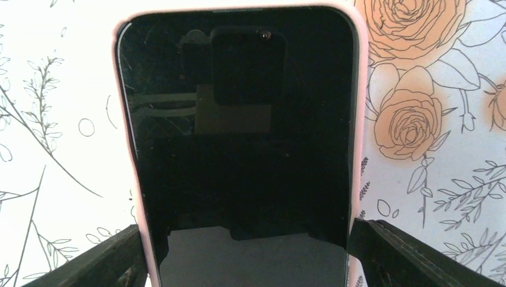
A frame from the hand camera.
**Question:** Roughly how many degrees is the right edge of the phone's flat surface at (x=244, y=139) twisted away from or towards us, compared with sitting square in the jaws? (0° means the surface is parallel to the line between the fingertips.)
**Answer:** Away from us by 5 degrees.

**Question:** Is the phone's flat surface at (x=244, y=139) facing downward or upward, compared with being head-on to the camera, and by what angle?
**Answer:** Downward by 14 degrees.

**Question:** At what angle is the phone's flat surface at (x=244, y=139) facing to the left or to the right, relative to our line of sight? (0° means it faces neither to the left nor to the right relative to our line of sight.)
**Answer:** To the right by 1 degree.

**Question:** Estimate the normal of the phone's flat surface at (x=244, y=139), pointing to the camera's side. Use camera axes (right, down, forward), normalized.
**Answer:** [0.05, 0.25, -0.97]

